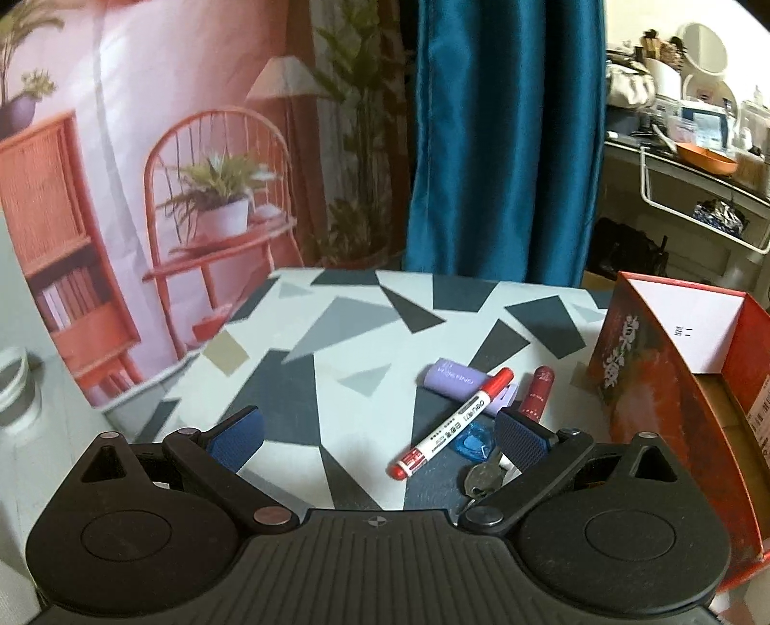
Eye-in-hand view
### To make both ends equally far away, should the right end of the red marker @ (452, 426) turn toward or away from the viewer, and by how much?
Turn it 23° toward the viewer.

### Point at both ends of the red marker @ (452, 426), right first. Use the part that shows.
(510, 370) and (392, 478)

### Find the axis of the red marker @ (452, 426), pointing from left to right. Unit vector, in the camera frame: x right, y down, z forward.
(0.76, -0.51, 0.41)

